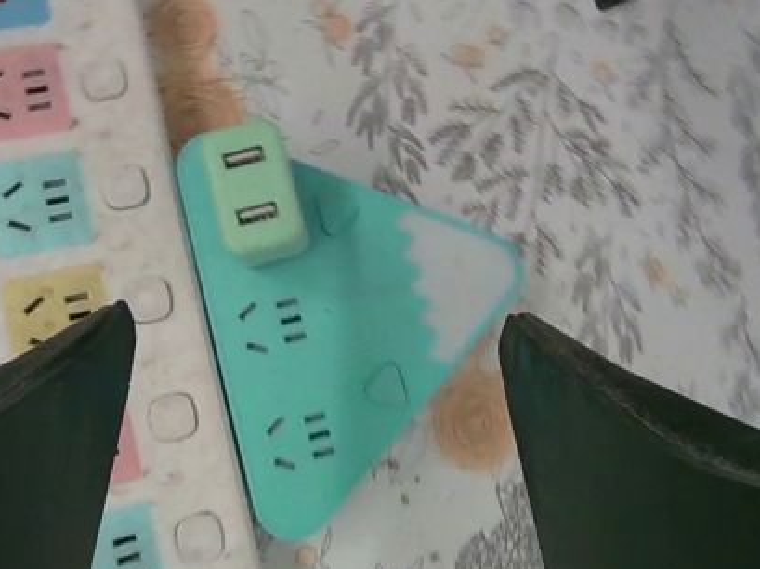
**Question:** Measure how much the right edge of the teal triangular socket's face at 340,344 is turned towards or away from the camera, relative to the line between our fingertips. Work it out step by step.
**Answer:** Normal (right, down, forward): x=0.10, y=-0.05, z=-0.99
Line between the fingertips: x=1.00, y=0.00, z=0.07
Result: away by 2°

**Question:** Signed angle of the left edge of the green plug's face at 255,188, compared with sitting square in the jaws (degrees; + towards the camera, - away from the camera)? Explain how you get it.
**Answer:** Normal (right, down, forward): x=0.12, y=-0.06, z=-0.99
Line between the fingertips: x=1.00, y=0.00, z=0.07
Result: 3

